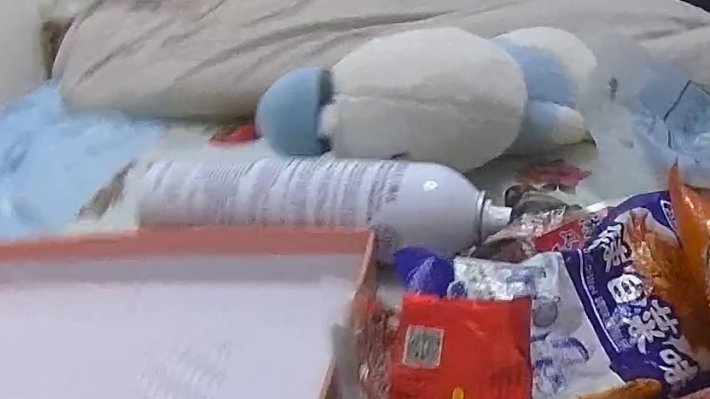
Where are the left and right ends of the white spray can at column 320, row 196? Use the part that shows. column 132, row 184 and column 510, row 218
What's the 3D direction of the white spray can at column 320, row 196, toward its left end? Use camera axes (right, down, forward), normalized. (-0.95, -0.11, 0.30)
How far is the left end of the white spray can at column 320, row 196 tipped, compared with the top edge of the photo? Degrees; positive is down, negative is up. -5
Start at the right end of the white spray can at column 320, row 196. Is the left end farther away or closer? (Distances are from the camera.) Farther away.
